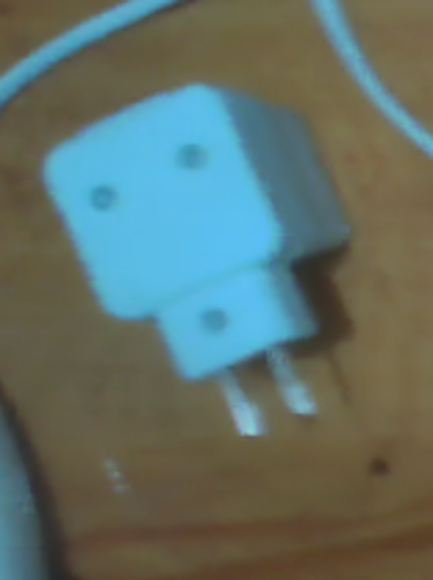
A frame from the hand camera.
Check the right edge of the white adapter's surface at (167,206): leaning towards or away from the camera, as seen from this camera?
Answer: Towards
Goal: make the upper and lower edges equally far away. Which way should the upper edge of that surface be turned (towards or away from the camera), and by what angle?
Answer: Turn it away from the camera by 1°
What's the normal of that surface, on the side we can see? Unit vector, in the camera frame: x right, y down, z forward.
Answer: (-0.47, 0.08, -0.88)
